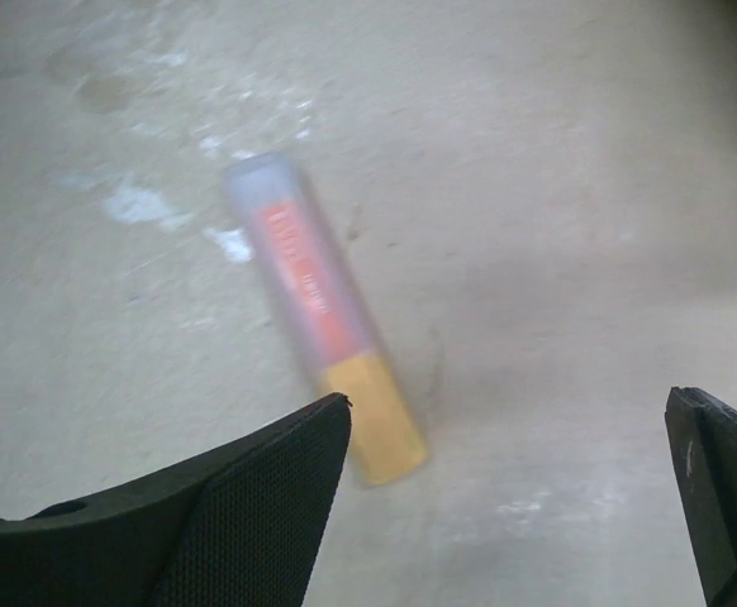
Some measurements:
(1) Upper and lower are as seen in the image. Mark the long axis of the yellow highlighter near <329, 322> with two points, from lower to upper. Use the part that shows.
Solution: <406, 473> and <248, 158>
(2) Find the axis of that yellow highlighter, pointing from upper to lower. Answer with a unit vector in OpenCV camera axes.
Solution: (0.43, 0.90, -0.11)
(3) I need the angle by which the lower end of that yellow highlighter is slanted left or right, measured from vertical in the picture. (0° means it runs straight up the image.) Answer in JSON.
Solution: {"direction": "right", "degrees": 27}
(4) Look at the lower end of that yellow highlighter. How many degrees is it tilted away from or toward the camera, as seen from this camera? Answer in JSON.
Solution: {"direction": "toward", "degrees": 7}
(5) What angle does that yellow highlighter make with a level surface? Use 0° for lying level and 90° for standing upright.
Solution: 5°
